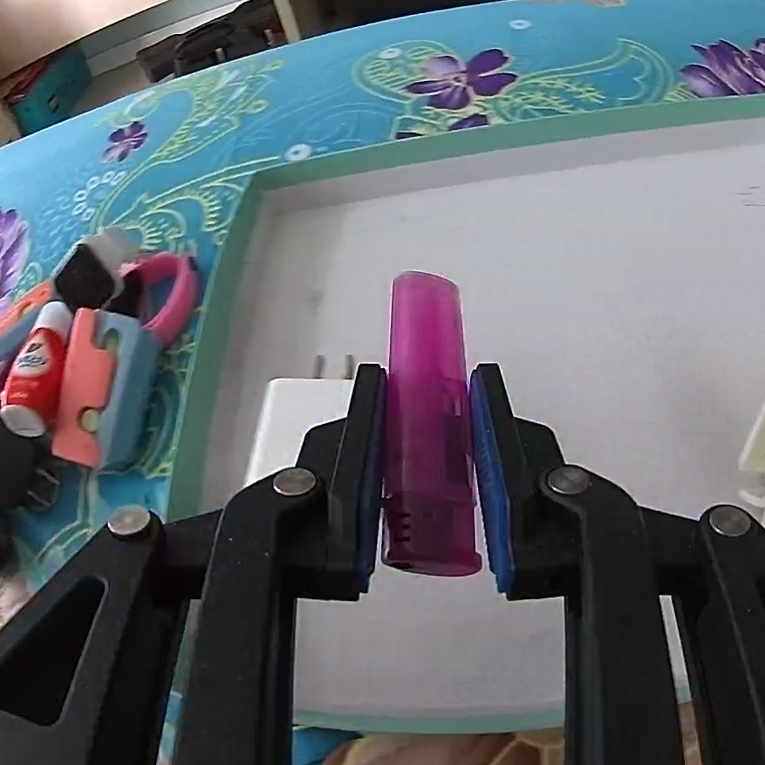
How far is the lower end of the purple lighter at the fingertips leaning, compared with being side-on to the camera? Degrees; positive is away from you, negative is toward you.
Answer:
-28
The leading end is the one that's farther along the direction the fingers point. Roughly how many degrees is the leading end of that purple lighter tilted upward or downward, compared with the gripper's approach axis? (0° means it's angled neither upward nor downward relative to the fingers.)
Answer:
up by 30°
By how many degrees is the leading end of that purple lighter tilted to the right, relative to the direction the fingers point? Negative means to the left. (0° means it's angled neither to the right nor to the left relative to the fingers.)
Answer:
1
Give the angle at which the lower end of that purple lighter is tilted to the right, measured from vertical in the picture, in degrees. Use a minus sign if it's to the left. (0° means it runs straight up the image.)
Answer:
0
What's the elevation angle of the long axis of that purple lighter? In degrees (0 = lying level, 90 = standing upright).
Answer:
5°
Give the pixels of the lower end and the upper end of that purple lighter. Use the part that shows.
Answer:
(427,577) and (428,271)
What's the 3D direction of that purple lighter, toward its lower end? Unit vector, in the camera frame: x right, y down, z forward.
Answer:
[-0.05, 0.86, -0.50]
